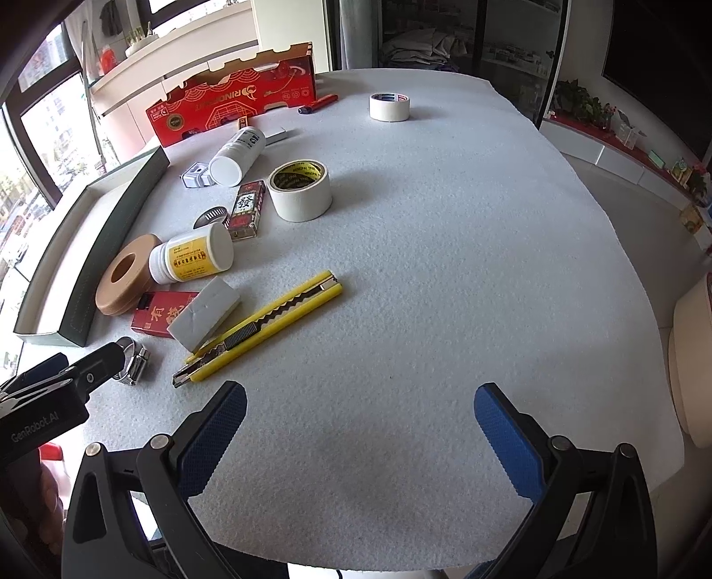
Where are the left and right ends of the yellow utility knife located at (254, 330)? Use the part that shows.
(172, 384) and (338, 278)
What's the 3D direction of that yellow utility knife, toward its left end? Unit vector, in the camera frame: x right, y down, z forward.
x=-0.82, y=0.51, z=-0.25
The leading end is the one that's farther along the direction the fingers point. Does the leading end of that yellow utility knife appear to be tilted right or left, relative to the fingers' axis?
Right.
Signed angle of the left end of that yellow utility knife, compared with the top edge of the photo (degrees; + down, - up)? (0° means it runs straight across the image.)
33
